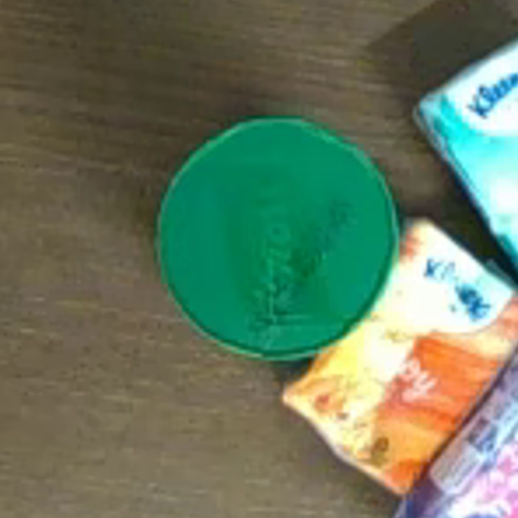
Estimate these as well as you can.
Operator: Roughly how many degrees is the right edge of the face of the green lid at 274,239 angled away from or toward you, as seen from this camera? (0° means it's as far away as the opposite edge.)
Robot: 2° away
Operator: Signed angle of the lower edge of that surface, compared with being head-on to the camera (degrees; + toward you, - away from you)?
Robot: 0
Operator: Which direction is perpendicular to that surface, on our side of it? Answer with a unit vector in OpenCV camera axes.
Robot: [0.03, 0.01, -1.00]
